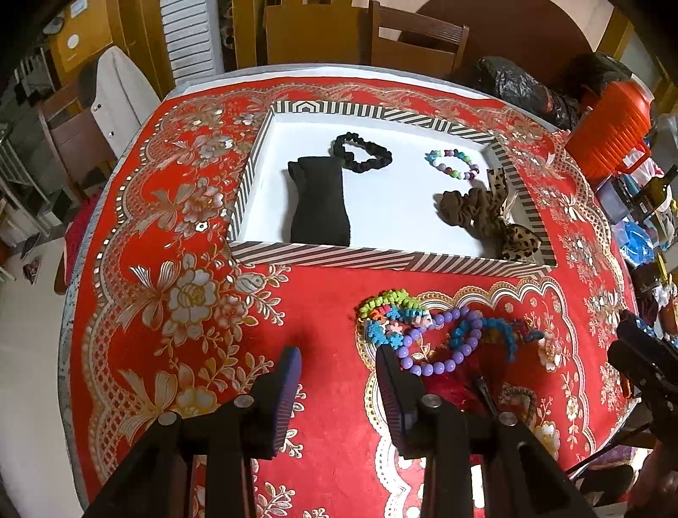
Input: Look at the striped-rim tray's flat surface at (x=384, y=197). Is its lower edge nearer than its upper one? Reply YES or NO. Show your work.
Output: Normal (right, down, forward): [0.10, -0.47, -0.87]
Result: YES
